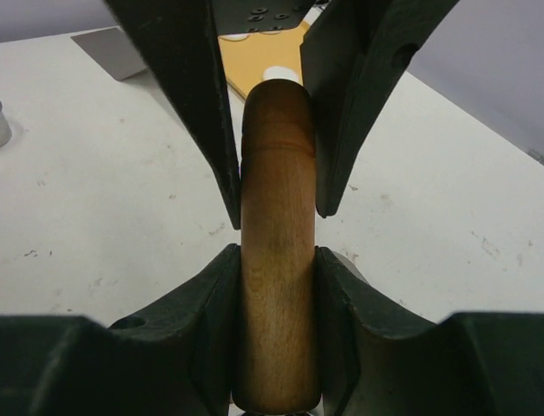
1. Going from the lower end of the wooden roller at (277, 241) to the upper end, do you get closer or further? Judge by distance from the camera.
Further.
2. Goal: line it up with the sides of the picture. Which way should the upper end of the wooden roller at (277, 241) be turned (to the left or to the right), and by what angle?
Turn it 1° left.
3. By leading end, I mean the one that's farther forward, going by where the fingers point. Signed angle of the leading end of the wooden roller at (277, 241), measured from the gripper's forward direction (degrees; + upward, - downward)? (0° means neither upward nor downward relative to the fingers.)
21
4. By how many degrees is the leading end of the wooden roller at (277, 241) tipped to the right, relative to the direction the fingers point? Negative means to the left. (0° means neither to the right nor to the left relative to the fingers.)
0
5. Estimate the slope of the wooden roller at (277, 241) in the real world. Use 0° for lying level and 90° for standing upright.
21°.
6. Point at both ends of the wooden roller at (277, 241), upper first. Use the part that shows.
(279, 80) and (276, 413)
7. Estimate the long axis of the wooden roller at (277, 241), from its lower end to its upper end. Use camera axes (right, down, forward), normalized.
x=0.02, y=-0.94, z=0.33
